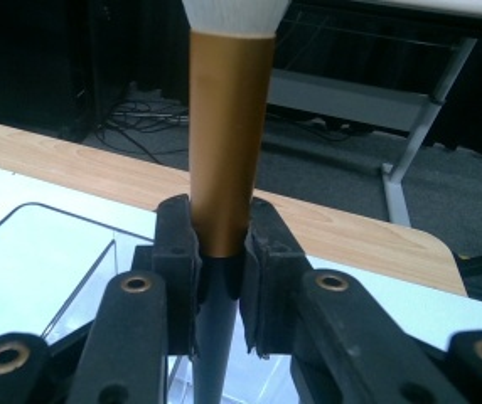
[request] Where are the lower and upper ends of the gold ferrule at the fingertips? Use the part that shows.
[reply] [217, 257] and [235, 31]
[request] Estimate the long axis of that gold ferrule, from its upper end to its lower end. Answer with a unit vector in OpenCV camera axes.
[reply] x=-0.09, y=0.85, z=0.52
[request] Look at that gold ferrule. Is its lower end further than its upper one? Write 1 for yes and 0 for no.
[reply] 1
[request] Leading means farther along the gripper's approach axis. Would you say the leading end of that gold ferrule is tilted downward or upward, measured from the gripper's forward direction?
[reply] down
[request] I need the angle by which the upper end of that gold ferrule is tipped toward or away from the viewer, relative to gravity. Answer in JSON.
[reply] {"direction": "away", "degrees": 6}
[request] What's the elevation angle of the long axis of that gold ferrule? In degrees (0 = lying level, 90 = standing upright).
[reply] 81°
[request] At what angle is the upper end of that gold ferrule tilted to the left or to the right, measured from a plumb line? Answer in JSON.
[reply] {"direction": "left", "degrees": 6}
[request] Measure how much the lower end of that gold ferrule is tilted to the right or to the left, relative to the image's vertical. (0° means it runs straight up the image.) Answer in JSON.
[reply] {"direction": "left", "degrees": 4}
